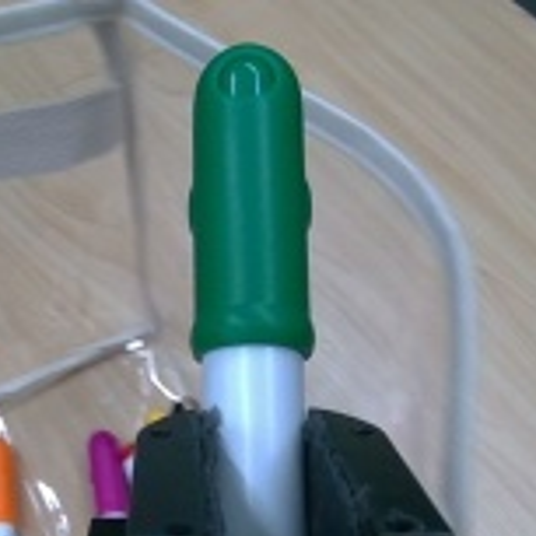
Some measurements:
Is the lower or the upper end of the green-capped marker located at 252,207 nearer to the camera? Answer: the lower end
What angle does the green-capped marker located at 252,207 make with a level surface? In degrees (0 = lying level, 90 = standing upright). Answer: 13°
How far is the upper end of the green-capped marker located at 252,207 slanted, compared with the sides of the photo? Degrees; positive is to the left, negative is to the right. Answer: 1
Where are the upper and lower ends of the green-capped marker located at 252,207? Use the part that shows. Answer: 248,43 and 255,357
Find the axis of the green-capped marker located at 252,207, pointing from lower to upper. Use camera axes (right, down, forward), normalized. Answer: x=-0.03, y=-0.91, z=0.42
